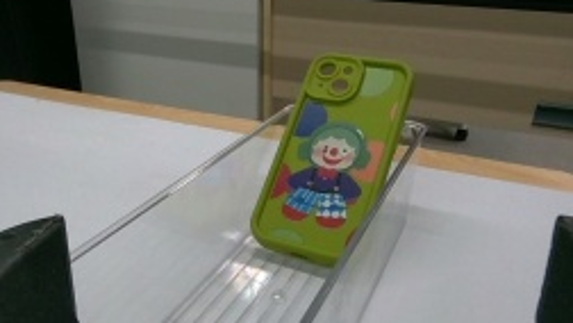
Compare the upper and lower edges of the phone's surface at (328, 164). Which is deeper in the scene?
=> The upper edge.
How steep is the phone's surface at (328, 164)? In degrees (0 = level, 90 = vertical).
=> 38 degrees.
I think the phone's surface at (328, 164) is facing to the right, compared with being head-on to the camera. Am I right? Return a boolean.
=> False
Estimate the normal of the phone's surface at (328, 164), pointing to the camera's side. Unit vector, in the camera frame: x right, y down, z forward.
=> [-0.24, -0.50, -0.83]
